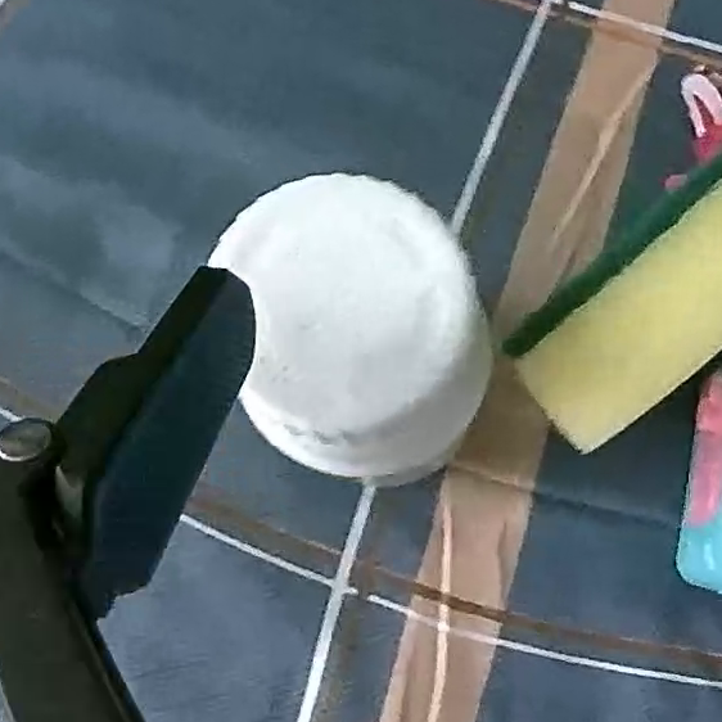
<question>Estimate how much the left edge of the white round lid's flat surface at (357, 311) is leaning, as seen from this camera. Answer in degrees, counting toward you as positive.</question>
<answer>-6</answer>
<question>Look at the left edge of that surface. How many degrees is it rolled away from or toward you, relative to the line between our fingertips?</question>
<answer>Toward me by 5 degrees</answer>
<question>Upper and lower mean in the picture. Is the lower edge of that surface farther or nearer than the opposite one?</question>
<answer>Nearer</answer>
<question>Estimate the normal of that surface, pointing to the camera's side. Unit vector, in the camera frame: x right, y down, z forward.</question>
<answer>x=-0.10, y=-0.18, z=-0.98</answer>
